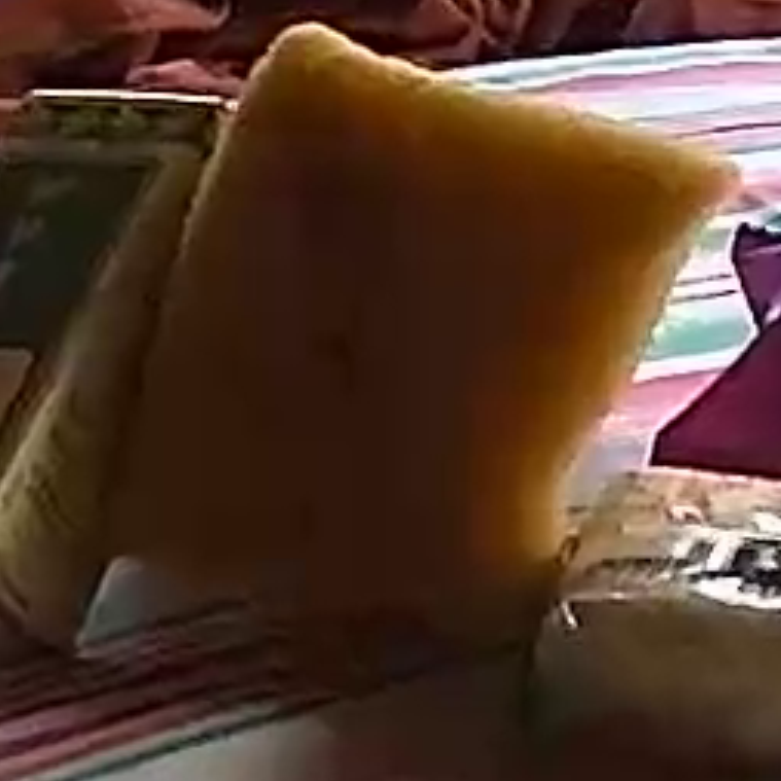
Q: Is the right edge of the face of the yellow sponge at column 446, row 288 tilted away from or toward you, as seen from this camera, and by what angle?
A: toward me by 18 degrees
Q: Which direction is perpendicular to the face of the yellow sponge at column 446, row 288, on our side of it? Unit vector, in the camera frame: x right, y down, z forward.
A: (-0.33, -0.07, -0.94)
